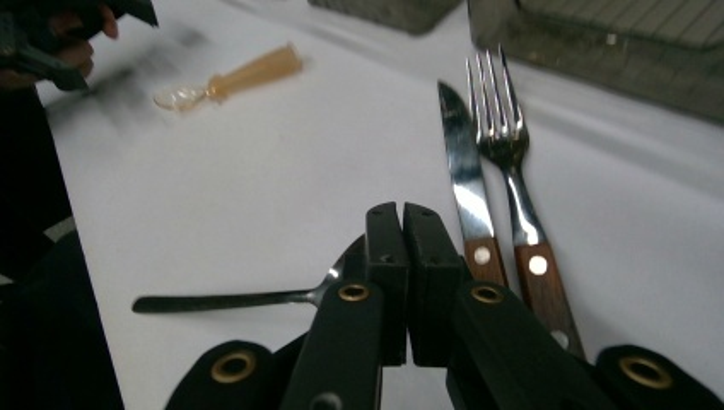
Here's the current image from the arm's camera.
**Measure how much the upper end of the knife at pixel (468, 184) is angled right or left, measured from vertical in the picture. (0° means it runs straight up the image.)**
left by 11 degrees

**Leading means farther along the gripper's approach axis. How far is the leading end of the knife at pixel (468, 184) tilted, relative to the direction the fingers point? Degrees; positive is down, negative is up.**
-35

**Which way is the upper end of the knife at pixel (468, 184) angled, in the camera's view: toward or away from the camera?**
away from the camera

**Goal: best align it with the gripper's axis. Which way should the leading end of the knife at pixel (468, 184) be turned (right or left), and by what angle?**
turn it left by 2 degrees

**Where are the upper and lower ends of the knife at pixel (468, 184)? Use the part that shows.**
(448, 80) and (488, 288)

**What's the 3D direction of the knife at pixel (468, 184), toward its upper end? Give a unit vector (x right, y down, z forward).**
(0.03, -0.79, 0.61)

